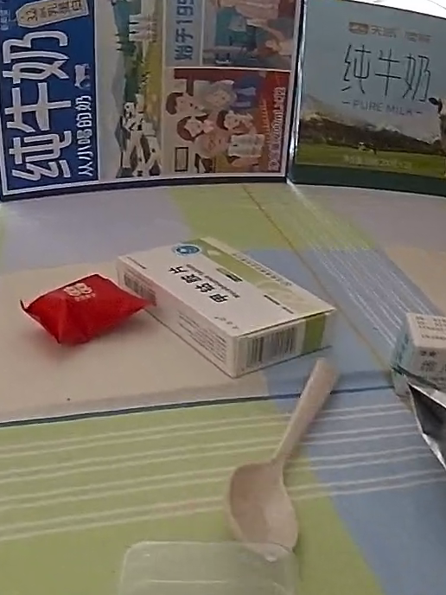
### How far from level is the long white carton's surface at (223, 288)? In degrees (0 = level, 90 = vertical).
0 degrees

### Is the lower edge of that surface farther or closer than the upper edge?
Closer

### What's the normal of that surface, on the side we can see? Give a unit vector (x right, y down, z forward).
x=0.06, y=-0.89, z=-0.46

